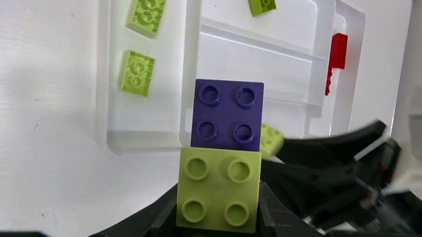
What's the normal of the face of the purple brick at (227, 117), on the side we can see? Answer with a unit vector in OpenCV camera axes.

[-0.08, -0.22, -0.97]

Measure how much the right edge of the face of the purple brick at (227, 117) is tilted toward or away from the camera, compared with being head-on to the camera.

toward by 1 degree

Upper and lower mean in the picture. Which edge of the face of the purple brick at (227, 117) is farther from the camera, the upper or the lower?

upper

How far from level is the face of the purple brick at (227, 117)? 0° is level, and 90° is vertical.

41 degrees

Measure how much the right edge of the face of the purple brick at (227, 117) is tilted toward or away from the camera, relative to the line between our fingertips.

toward by 1 degree

